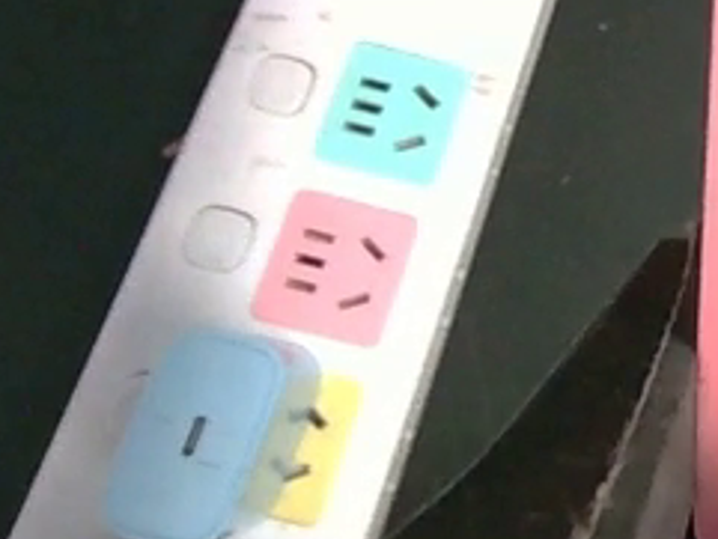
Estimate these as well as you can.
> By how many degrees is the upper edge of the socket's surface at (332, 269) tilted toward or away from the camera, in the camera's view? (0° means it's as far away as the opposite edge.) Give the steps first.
Normal (right, down, forward): (-0.17, -0.08, -0.98)
Result: Away by 5°
